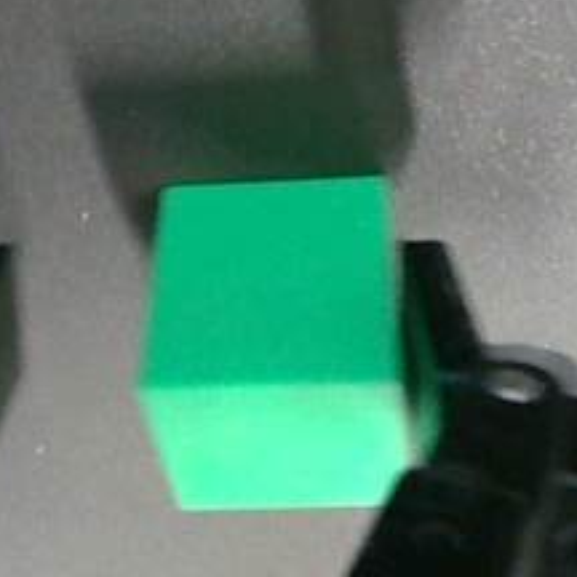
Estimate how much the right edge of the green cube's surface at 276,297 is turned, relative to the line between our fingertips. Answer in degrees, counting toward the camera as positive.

3

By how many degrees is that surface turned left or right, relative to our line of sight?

left by 4 deg

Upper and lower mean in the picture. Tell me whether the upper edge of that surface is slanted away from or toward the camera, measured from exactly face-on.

away

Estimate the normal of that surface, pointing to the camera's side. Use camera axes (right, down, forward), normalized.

(-0.06, -0.49, -0.87)

